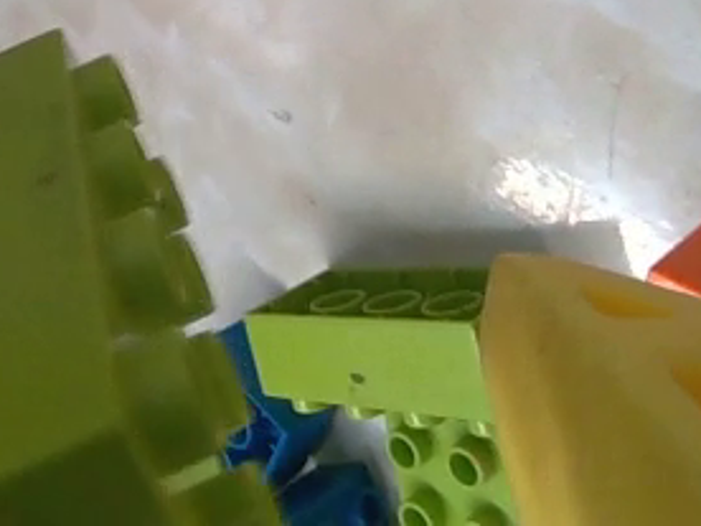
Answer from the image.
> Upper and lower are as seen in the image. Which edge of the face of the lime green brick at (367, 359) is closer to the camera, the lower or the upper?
The upper edge.
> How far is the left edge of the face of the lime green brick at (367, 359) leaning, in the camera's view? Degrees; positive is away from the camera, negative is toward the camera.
41
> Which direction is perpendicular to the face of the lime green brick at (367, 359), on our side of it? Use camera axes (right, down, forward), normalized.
[-0.62, 0.31, -0.72]
